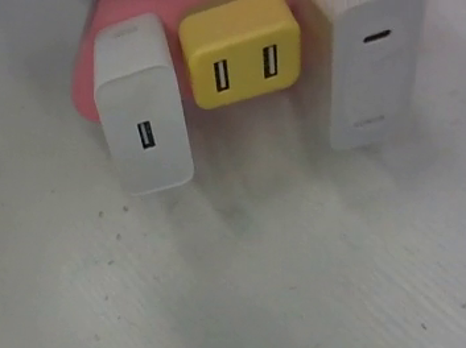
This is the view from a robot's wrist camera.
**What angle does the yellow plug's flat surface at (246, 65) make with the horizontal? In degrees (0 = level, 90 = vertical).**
54°.

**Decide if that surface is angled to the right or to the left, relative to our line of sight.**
To the right.

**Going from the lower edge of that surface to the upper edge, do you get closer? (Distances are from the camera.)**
Yes.

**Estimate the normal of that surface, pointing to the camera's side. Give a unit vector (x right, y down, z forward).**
(0.18, 0.54, -0.82)

